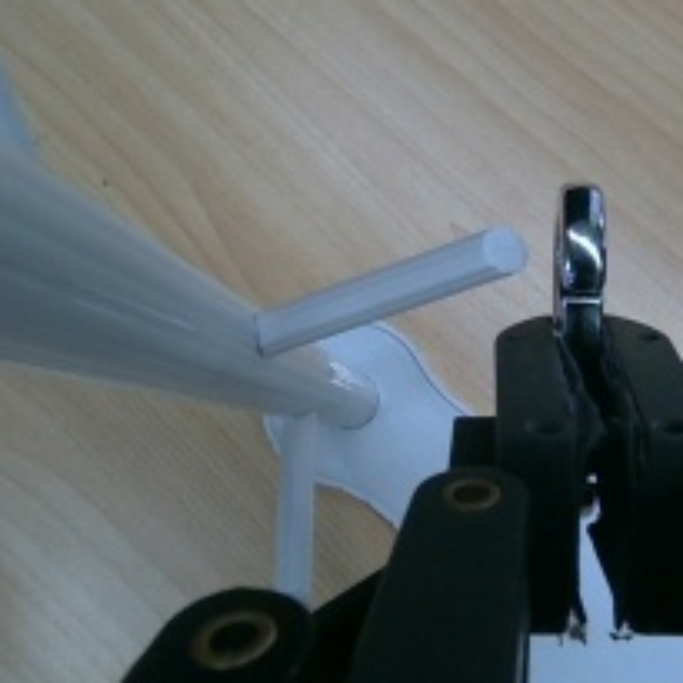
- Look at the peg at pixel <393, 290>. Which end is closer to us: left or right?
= Right.
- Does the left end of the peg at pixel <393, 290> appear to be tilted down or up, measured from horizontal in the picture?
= Down.
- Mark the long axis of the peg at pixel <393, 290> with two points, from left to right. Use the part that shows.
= <256, 338> and <524, 244>
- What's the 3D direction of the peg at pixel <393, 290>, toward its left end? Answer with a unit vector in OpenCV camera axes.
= [-0.70, 0.23, 0.68]
